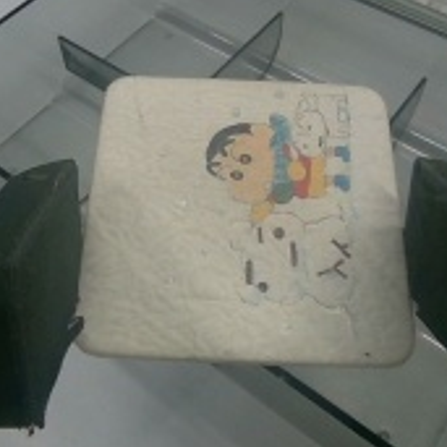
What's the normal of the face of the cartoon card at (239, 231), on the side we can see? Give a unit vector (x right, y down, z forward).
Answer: (0.02, -0.36, -0.93)
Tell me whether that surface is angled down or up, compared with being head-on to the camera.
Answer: up
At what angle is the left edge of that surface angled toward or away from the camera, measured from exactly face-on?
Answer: toward the camera by 3 deg
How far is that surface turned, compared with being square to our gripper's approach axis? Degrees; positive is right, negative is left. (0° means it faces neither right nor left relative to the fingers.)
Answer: -2
